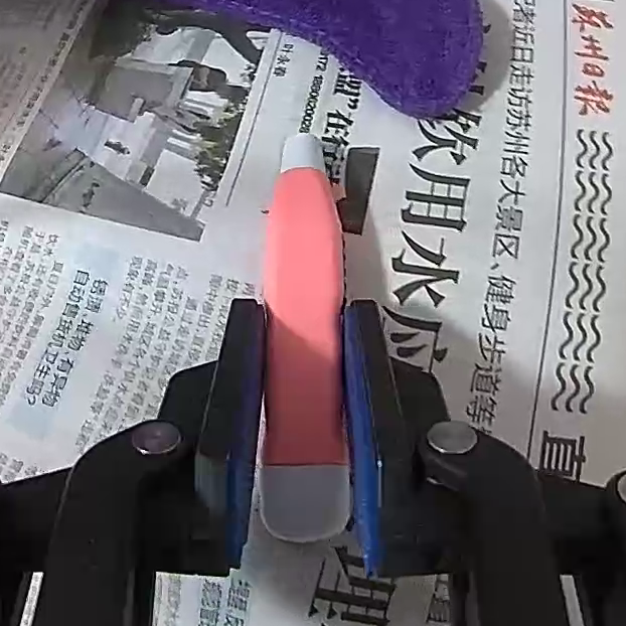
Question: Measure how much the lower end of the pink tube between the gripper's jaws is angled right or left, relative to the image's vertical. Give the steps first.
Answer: Ends: lower <305, 542>; upper <301, 135>
Result: 1 deg right

